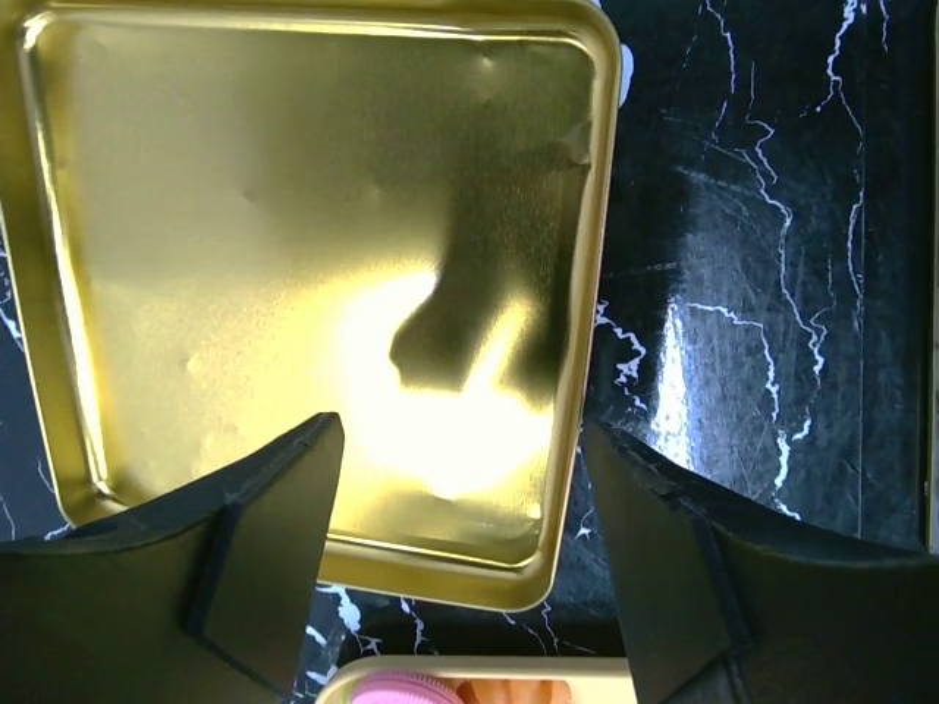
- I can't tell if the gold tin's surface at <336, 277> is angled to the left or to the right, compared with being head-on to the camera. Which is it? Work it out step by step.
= Normal (right, down, forward): x=-0.17, y=0.29, z=-0.94
Result: Left
